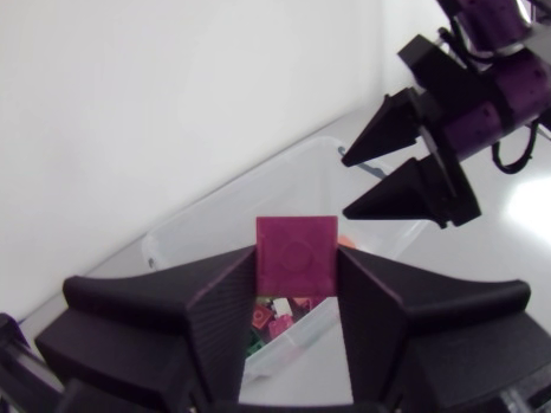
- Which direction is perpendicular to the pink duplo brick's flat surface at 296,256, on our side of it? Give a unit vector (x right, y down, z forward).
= [-0.09, -0.08, -0.99]
